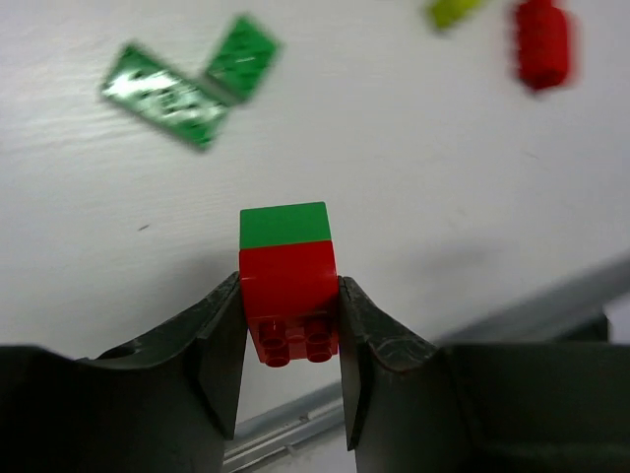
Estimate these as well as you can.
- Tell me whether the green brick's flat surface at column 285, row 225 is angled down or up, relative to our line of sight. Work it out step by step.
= Normal (right, down, forward): [0.00, -0.64, -0.77]
Result: Up.
